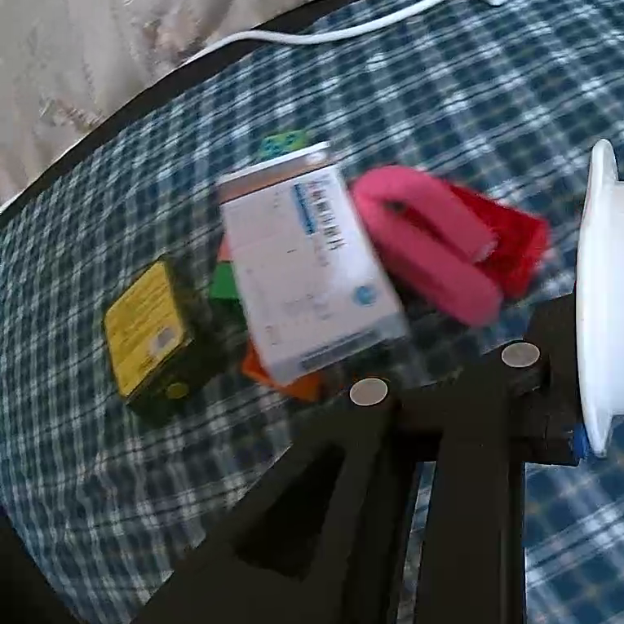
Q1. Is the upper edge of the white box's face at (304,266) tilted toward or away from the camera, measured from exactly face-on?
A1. away

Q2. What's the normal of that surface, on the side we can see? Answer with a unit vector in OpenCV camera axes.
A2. x=-0.25, y=-0.43, z=-0.87

